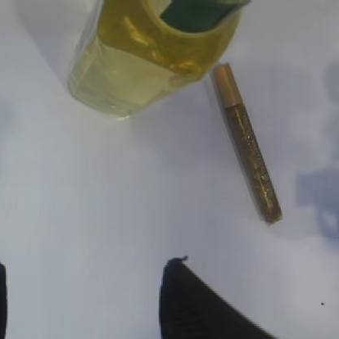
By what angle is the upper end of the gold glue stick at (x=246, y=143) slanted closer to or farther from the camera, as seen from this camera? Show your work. Ends: upper (x=219, y=65); lower (x=275, y=222)
Axis, lower to upper (right, down, forward): [-0.34, -0.93, -0.11]
Result: 7 degrees closer
